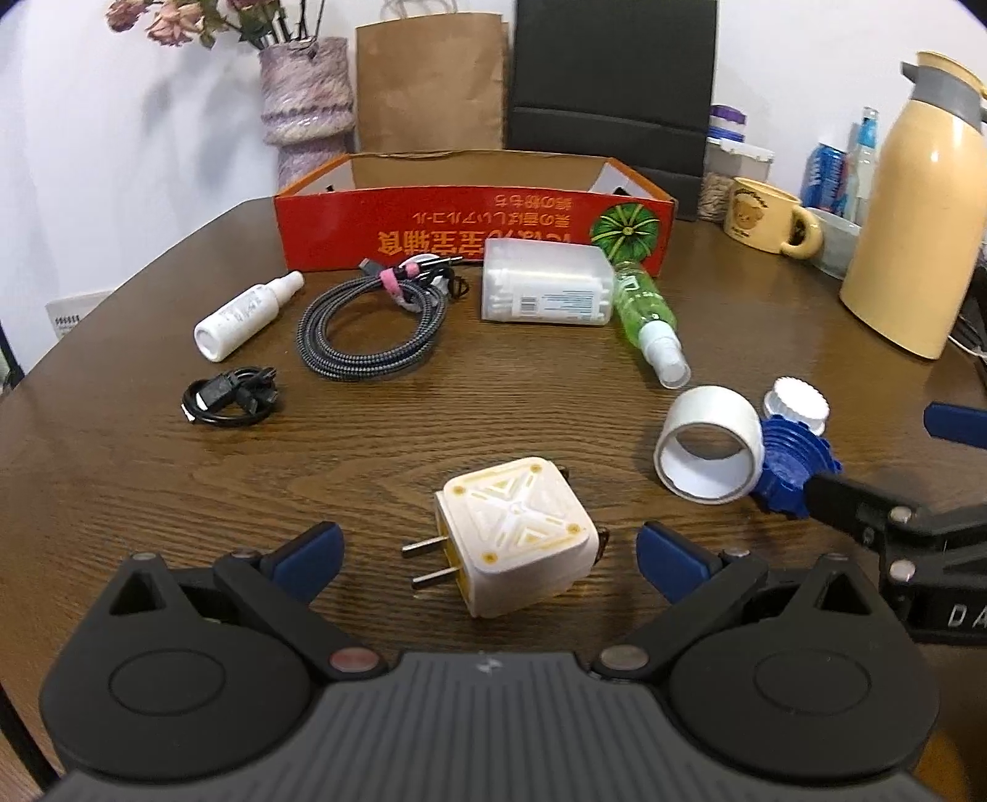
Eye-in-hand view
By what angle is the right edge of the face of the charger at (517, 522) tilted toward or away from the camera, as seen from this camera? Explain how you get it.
Normal (right, down, forward): x=0.03, y=-0.77, z=-0.64
Result: Away by 5 degrees
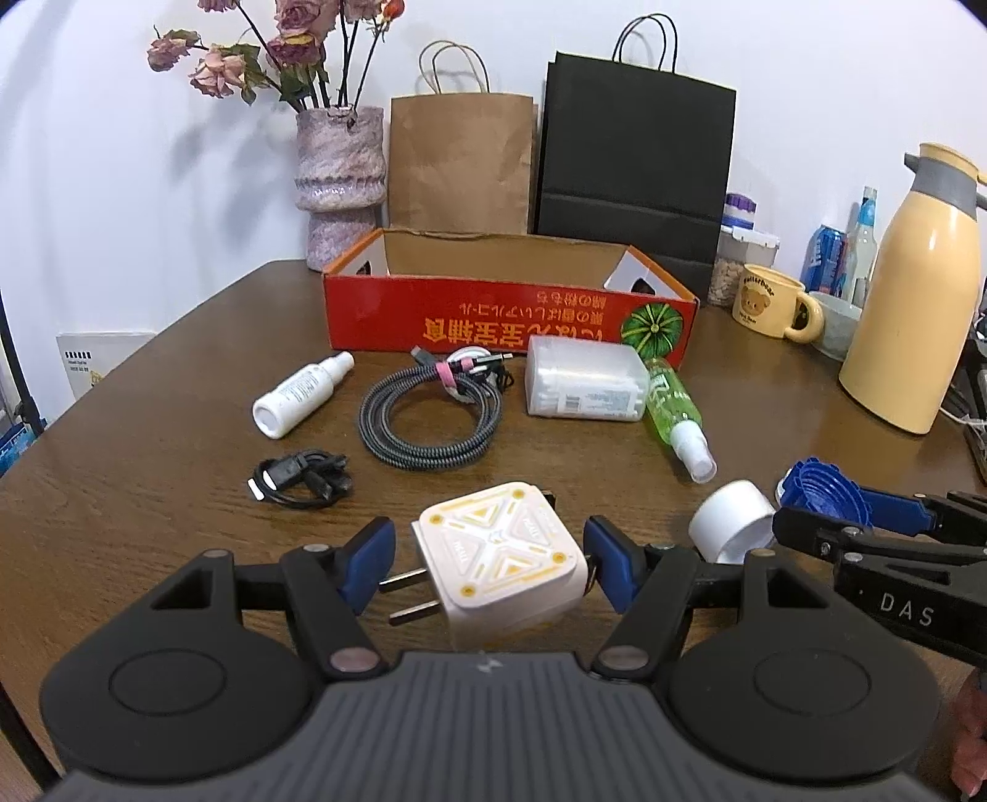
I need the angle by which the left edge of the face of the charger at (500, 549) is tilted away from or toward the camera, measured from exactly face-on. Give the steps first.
Normal (right, down, forward): x=-0.02, y=-0.84, z=-0.55
Result: Away by 1 degree
